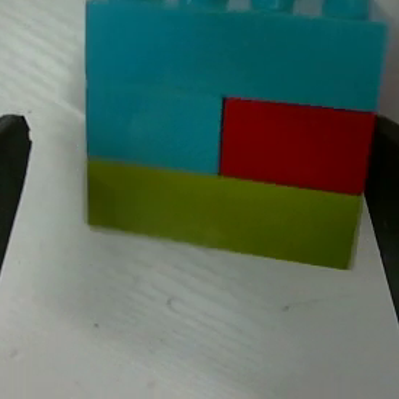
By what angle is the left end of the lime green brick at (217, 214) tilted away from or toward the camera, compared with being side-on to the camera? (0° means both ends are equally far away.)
Away by 5 degrees

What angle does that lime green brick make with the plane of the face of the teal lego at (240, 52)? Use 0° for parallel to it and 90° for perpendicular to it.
1 degree

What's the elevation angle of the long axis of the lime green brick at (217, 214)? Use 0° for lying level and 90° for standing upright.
0 degrees

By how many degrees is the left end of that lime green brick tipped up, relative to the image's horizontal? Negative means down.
10

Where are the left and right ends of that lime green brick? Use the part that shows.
(83, 188) and (357, 239)

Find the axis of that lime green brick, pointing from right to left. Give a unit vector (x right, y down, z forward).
x=-0.98, y=-0.17, z=0.11

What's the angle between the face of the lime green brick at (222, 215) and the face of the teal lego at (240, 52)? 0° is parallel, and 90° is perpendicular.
2 degrees

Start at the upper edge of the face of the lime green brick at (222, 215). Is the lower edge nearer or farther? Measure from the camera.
Farther

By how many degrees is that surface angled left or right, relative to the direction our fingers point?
Left by 13 degrees

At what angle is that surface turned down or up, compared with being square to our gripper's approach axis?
Up by 33 degrees

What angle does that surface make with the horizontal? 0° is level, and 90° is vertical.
1 degree

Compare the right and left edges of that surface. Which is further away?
Left

